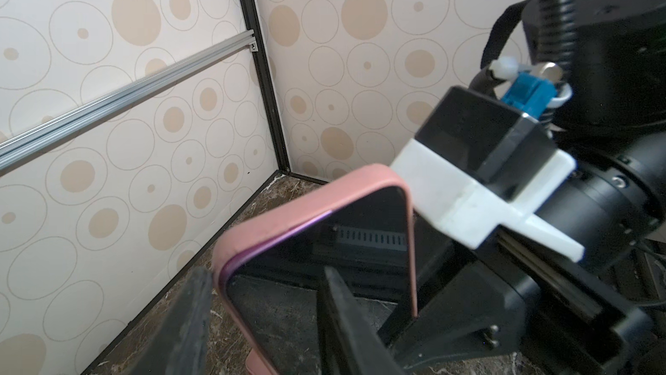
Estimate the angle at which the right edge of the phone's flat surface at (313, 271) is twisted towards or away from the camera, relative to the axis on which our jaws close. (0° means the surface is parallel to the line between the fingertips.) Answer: 16° away
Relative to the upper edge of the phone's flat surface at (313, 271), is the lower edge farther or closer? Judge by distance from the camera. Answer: Farther
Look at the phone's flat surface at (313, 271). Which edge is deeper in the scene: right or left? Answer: Right
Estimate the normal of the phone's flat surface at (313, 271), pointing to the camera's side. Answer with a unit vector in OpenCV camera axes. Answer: [0.47, 0.56, -0.68]
